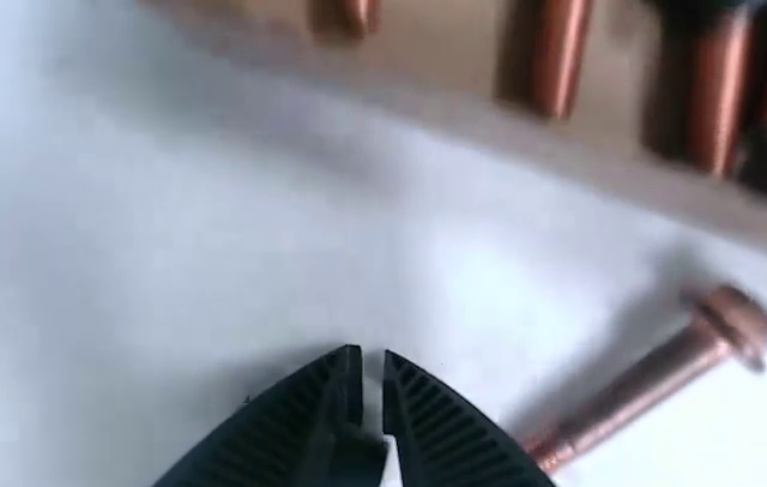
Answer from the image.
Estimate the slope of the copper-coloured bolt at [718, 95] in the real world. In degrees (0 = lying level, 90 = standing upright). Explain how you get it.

Ends: lower [705, 176]; upper [730, 7]
Axis, upper to lower (right, down, forward): (0.02, 0.97, 0.23)
Up: (-0.09, 0.08, -0.99)
Result: 9°

